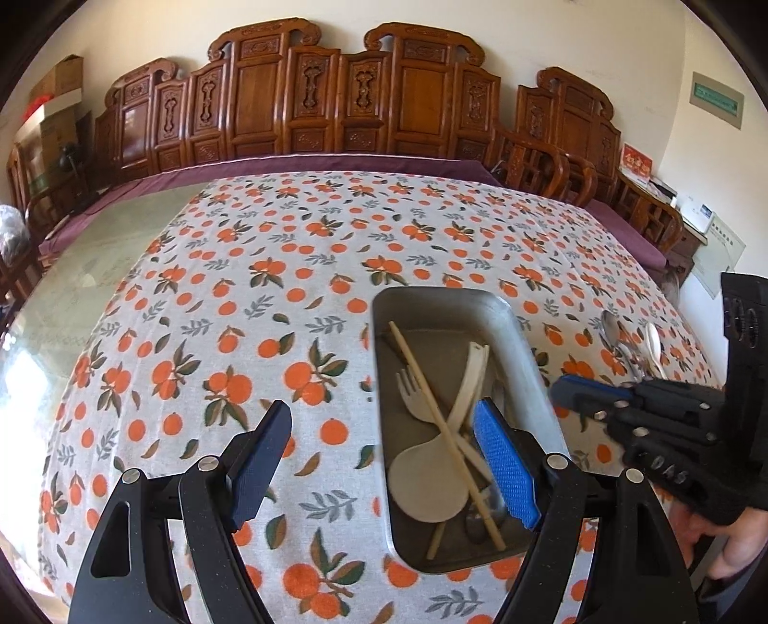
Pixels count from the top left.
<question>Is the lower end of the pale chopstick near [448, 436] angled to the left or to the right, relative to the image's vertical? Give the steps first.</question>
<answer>Ends: lower [501, 550]; upper [391, 320]
Result: To the right.</answer>
